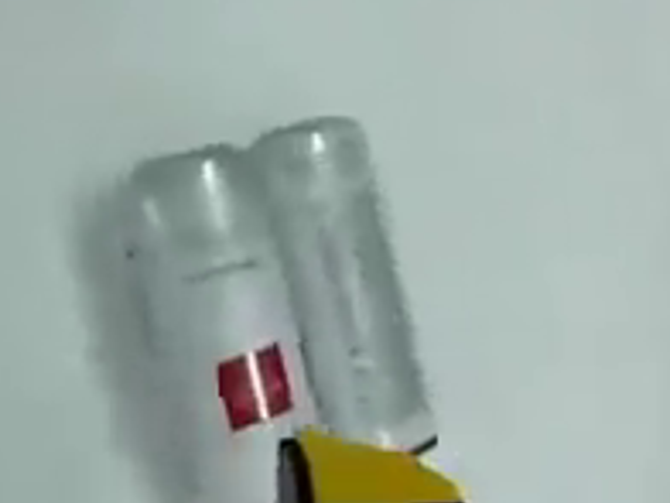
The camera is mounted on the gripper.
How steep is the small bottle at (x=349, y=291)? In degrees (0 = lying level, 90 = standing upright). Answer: 1 degree
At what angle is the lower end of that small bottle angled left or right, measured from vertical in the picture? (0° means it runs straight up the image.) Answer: 14 degrees right
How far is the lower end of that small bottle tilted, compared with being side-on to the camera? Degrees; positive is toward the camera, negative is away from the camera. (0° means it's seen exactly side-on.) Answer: -3
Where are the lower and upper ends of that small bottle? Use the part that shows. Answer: (x=387, y=462) and (x=301, y=120)
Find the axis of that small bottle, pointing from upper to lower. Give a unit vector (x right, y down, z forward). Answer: (0.28, 0.96, -0.01)
